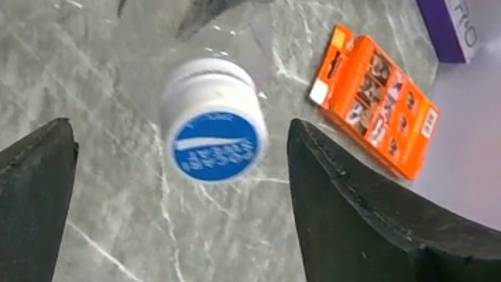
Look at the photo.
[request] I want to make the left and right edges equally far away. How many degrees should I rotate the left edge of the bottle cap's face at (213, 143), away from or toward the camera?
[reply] turn it 6 deg away from the camera
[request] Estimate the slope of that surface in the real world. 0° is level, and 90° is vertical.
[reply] 42 deg
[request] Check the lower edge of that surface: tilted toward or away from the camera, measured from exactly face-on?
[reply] away from the camera
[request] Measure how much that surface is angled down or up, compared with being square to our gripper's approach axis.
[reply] 18 deg up
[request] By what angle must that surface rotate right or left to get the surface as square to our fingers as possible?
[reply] turn it 4 deg left
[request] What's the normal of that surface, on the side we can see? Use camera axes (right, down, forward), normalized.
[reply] x=0.14, y=0.64, z=-0.76
